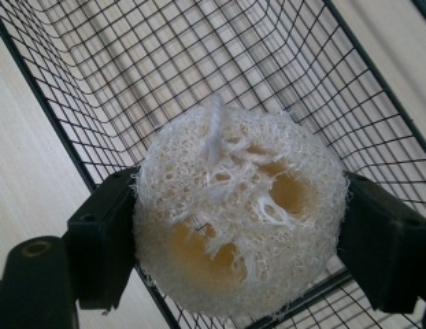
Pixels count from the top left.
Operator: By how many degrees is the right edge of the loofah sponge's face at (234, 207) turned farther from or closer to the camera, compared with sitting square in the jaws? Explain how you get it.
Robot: Normal (right, down, forward): [0.05, 0.14, -0.99]
Line between the fingertips: [1.00, 0.01, 0.03]
Result: Farther by 1 deg
